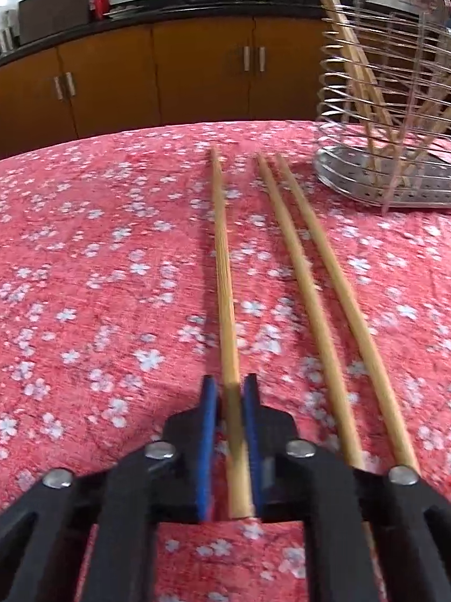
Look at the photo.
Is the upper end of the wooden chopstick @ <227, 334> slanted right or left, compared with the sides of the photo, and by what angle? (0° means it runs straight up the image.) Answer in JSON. {"direction": "left", "degrees": 4}
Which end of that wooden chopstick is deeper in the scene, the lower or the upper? the upper end
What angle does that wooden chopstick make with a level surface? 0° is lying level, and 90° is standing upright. 0°
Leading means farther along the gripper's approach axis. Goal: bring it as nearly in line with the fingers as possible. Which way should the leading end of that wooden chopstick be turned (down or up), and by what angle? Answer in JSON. {"turn": "down", "degrees": 36}
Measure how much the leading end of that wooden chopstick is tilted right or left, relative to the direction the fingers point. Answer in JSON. {"direction": "left", "degrees": 4}
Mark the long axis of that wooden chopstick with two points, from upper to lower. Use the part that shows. <215, 148> and <240, 518>
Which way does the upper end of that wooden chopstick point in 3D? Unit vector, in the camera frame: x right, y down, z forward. x=-0.05, y=-0.77, z=0.63
